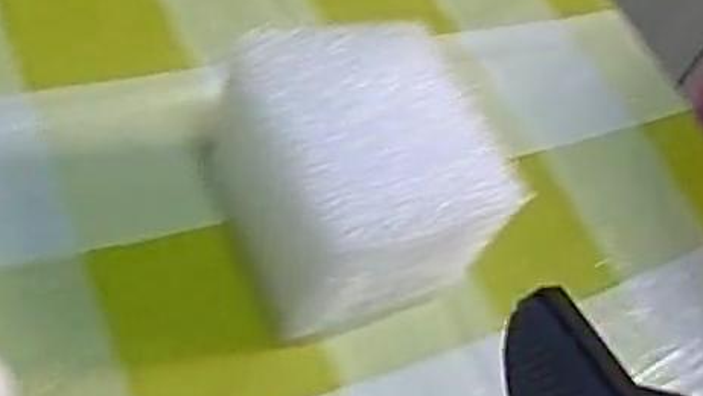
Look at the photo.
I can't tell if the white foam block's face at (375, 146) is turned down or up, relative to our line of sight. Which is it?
Up.
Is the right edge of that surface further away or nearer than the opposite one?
Further away.
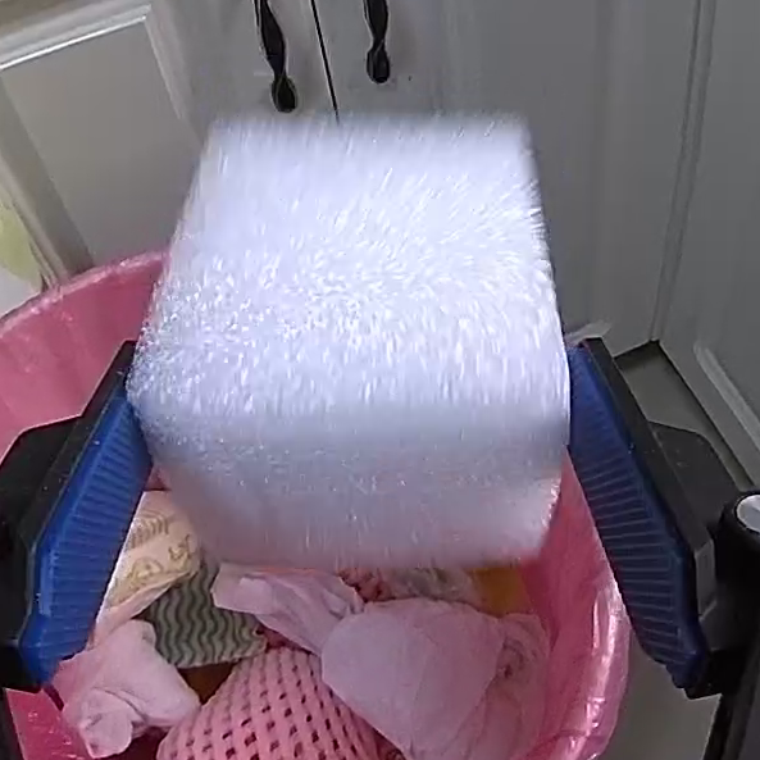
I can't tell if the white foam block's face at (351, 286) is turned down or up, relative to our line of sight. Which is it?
Up.
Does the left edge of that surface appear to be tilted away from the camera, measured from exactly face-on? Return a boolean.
True
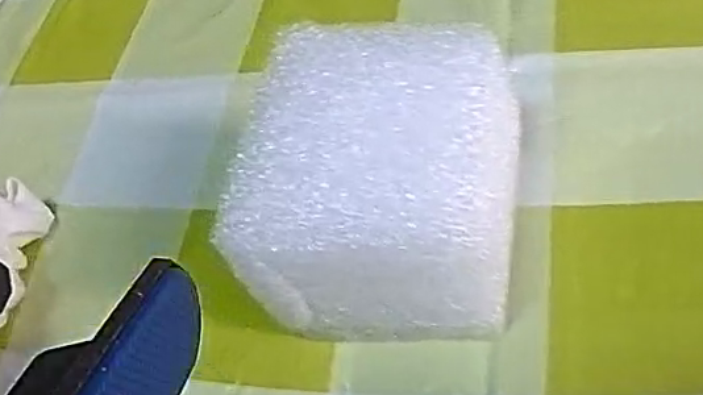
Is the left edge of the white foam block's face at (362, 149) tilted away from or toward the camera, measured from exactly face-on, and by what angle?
19 degrees away from the camera.
